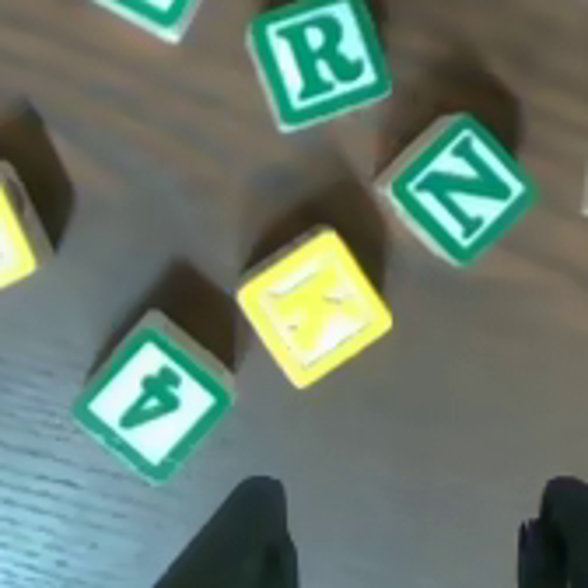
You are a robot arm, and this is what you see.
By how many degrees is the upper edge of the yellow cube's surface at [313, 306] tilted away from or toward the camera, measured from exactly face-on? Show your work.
Normal (right, down, forward): [0.06, 0.12, -0.99]
Result: 8° toward the camera
